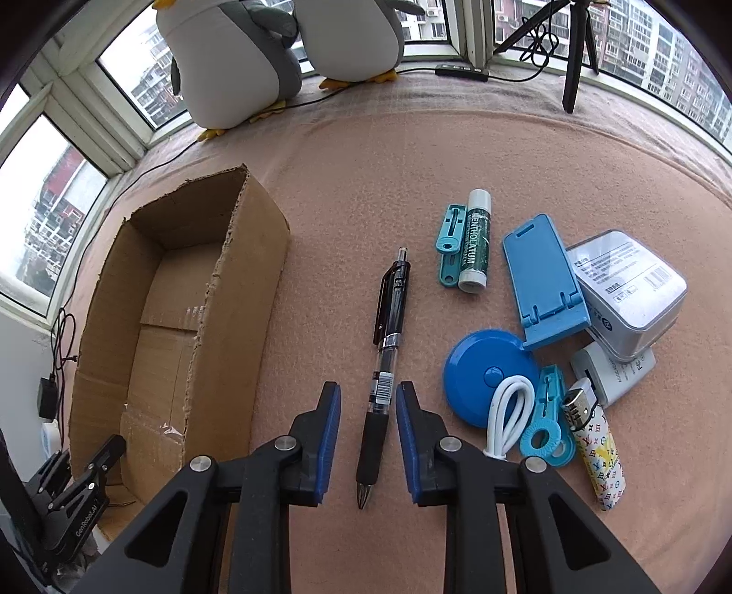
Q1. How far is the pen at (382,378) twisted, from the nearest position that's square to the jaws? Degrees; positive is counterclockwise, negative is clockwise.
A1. -10

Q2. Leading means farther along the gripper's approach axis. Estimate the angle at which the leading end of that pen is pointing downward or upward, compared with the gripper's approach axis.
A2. 58° up

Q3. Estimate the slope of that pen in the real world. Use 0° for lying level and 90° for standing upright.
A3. 1°

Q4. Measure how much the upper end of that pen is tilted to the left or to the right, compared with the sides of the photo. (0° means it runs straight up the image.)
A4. 8° right

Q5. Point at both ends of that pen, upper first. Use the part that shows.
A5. (398,246) and (362,509)

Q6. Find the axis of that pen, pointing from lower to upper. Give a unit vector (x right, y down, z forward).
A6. (0.15, -0.92, 0.36)

